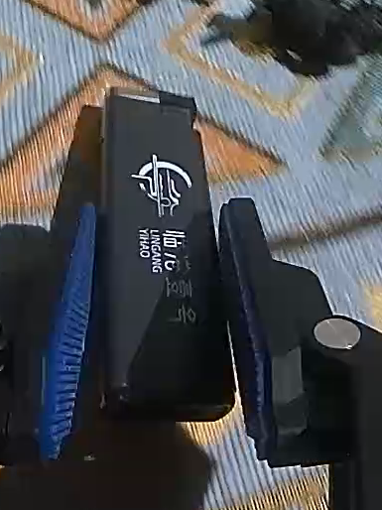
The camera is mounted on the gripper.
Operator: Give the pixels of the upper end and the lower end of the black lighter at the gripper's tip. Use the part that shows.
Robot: (153, 89) and (167, 422)
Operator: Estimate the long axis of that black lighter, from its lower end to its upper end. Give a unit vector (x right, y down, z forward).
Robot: x=-0.07, y=-0.90, z=0.43
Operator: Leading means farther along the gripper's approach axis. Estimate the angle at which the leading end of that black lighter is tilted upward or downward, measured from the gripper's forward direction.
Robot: Up by 30 deg
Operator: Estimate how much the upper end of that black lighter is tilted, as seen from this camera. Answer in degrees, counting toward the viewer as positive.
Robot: -28
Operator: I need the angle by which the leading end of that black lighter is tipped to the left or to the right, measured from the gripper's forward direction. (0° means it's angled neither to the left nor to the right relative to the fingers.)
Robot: Left by 2 deg
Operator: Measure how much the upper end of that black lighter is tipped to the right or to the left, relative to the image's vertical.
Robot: Left by 2 deg
